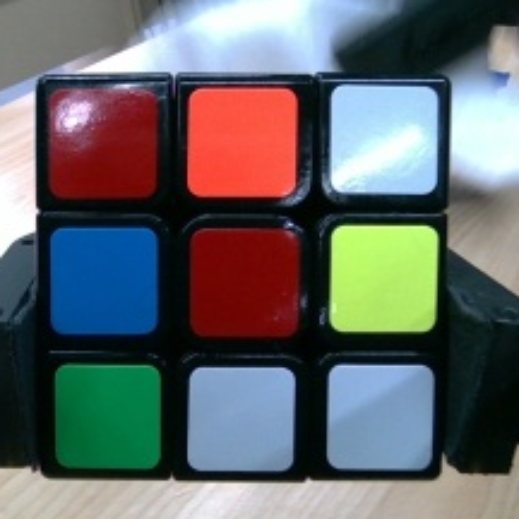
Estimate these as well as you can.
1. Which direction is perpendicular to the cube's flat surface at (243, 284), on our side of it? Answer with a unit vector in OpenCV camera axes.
(0.12, 0.10, -0.99)
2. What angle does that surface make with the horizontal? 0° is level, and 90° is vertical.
58 degrees.
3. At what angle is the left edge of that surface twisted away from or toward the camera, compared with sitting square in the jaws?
Away from the camera by 3 degrees.
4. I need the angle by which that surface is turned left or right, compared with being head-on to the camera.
Right by 5 degrees.
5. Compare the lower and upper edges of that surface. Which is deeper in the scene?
The lower edge.
